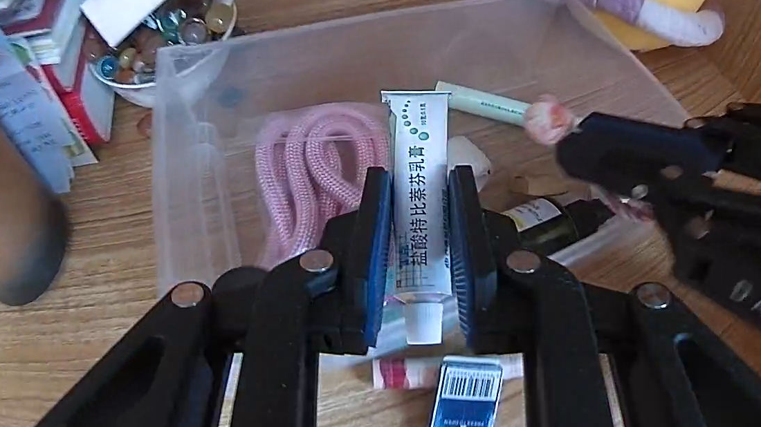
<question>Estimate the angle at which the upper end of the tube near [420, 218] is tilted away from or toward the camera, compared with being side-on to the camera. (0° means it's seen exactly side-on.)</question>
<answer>1 deg toward the camera</answer>
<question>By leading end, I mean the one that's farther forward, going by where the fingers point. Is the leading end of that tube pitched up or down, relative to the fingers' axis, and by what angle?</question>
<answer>56 deg up</answer>
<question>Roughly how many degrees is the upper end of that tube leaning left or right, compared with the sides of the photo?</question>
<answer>1 deg left</answer>
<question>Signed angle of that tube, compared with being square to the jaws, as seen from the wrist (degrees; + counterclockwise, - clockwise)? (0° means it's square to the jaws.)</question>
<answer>2</answer>
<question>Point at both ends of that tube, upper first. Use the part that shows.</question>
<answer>[417, 90] and [423, 344]</answer>
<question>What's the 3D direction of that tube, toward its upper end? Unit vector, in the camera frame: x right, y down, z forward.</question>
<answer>[-0.01, -1.00, 0.00]</answer>
